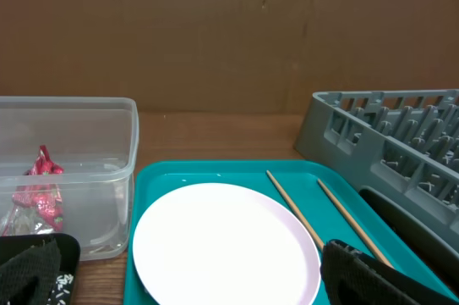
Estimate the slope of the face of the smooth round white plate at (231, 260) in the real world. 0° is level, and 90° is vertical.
2°
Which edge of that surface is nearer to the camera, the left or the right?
the left edge
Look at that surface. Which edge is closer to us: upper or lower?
the lower edge
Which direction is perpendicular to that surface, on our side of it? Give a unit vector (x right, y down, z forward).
x=0.14, y=-0.85, z=-0.50
